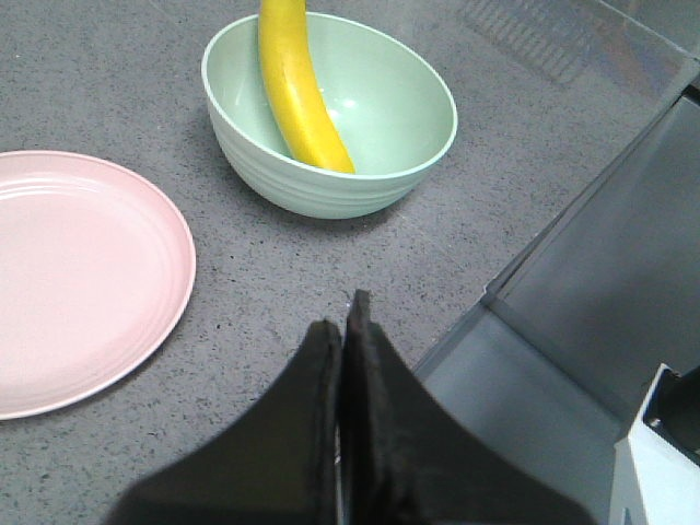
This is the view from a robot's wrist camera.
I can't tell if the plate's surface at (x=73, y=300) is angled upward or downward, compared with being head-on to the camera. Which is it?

upward

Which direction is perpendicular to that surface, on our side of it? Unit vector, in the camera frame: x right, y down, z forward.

[0.22, -0.58, -0.78]

